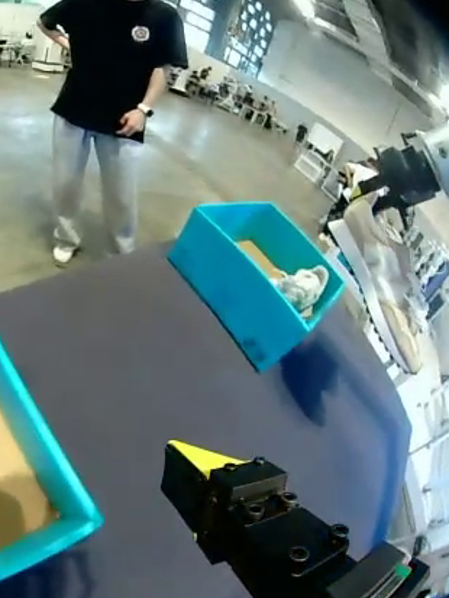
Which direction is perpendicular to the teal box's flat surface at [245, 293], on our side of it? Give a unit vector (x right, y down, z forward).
(-0.55, 0.28, -0.79)
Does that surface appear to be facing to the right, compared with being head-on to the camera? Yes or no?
No
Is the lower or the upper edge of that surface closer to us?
Upper
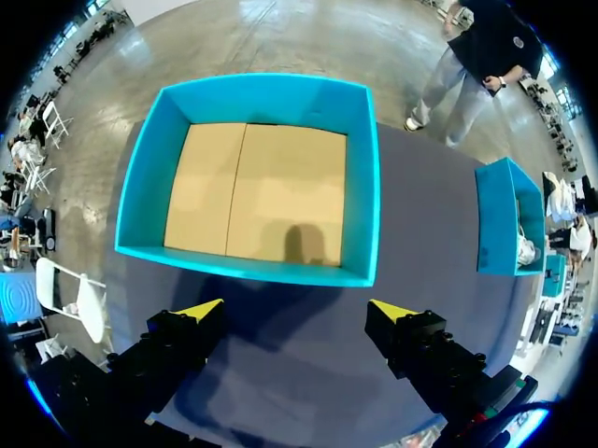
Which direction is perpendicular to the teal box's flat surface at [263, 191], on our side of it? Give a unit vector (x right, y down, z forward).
(0.05, -0.10, -0.99)
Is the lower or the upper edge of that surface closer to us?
Lower
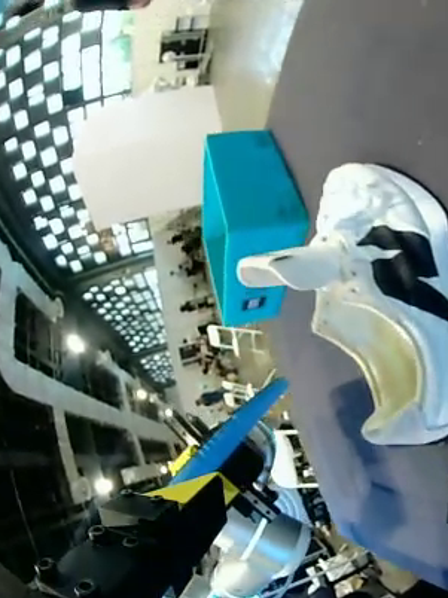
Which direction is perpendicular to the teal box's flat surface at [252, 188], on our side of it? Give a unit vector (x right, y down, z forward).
(0.01, -0.48, -0.87)
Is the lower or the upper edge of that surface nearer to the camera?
Lower
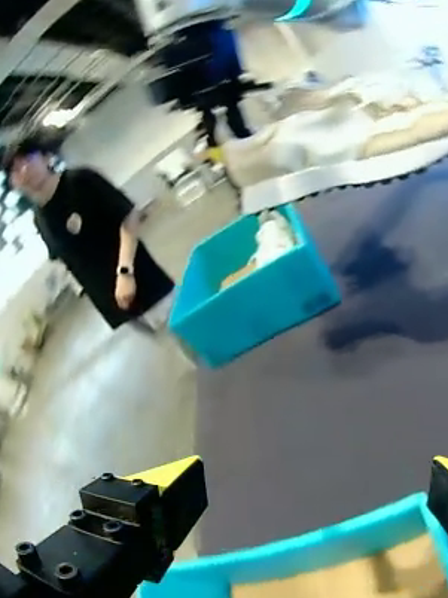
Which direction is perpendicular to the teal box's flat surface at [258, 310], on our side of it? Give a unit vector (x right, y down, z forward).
(-0.03, 0.55, -0.84)
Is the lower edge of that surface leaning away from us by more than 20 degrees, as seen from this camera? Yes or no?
Yes
